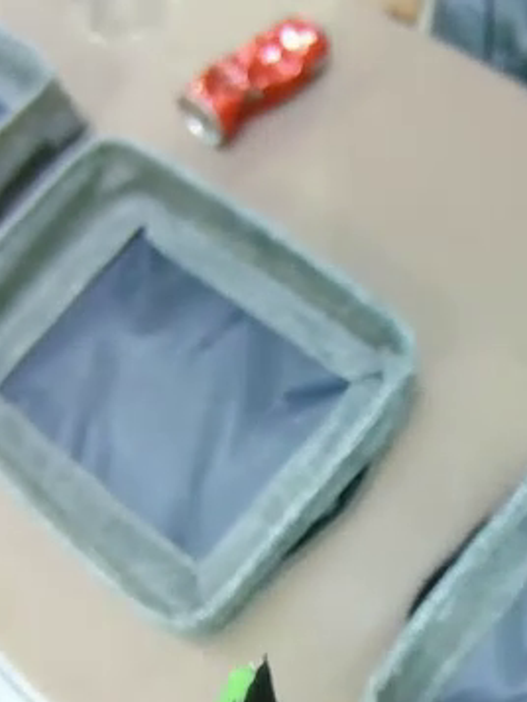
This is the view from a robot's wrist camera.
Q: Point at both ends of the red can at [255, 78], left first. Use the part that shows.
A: [188, 127] and [323, 32]
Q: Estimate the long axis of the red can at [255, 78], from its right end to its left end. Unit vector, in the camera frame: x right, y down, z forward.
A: (-0.69, 0.68, -0.24)
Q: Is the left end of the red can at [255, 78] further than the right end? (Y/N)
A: N
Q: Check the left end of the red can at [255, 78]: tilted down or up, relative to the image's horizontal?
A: Down.
